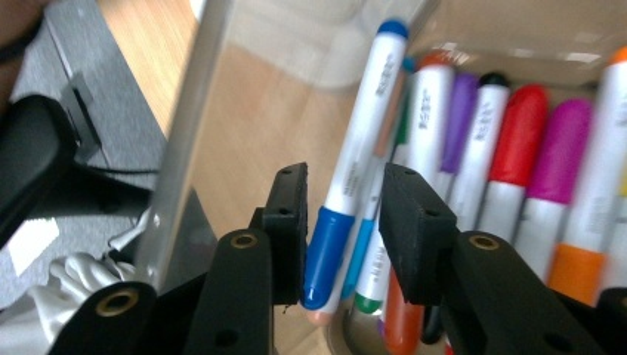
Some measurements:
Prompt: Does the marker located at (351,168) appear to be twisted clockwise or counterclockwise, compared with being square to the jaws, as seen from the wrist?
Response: CW

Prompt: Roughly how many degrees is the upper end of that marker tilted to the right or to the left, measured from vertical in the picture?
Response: Right by 18 deg

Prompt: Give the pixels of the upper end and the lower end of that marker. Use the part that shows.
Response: (397,21) and (306,308)

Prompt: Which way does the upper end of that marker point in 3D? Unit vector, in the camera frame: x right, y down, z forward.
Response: [0.30, -0.95, -0.05]

